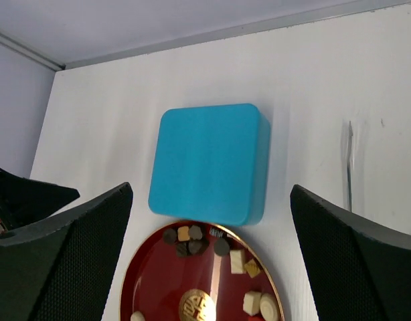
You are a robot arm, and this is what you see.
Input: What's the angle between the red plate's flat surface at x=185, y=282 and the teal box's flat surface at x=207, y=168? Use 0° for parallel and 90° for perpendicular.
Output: 1 degree
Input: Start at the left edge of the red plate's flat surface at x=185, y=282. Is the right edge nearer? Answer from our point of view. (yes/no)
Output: yes
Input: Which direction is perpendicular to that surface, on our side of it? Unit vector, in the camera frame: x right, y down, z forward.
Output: [-0.48, -0.18, -0.86]
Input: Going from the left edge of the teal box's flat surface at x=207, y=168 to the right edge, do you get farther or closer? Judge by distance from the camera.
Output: closer
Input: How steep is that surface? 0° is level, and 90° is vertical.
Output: 1 degree
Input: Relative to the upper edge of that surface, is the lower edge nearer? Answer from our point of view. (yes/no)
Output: yes
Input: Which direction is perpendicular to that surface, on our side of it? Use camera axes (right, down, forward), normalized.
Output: [-0.47, -0.20, -0.86]
